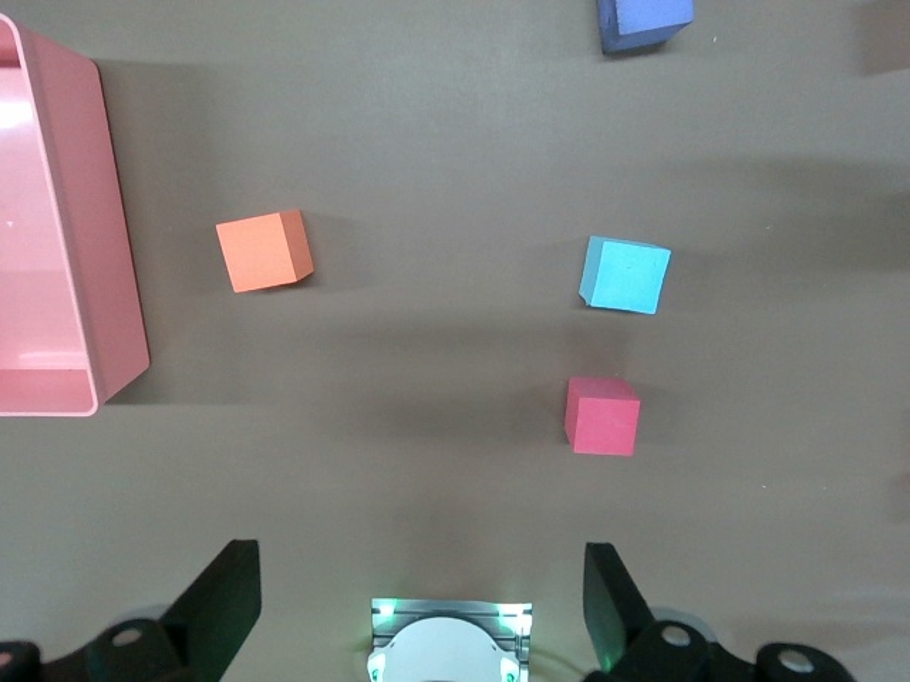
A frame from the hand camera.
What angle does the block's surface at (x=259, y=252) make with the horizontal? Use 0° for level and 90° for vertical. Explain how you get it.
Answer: Normal (right, down, forward): [0.01, 0.26, -0.96]
Up: [-0.03, 0.27, -0.96]
Result: 2 degrees
